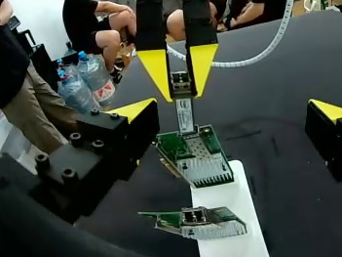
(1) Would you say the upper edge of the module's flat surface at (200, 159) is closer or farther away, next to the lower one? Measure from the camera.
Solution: closer
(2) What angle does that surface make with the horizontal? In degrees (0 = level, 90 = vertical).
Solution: 90°
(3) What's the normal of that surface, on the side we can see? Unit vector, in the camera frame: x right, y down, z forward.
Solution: [-0.02, 0.79, -0.61]
